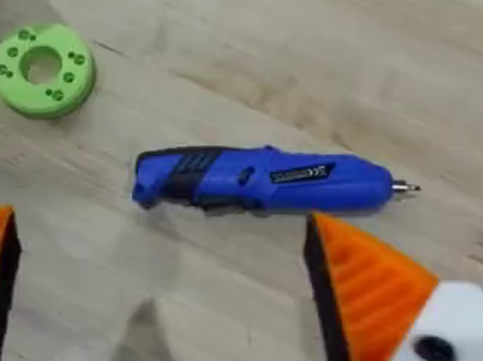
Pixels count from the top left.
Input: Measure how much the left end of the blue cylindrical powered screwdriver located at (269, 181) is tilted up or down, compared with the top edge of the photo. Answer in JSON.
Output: {"direction": "up", "degrees": 4}
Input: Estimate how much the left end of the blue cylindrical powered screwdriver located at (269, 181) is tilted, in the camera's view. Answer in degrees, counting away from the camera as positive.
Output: -5
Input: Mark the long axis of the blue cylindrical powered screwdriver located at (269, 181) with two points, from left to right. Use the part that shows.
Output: (134, 170) and (418, 192)
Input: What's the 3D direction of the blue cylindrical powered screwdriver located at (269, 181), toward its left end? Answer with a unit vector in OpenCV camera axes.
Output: [-1.00, -0.08, -0.03]
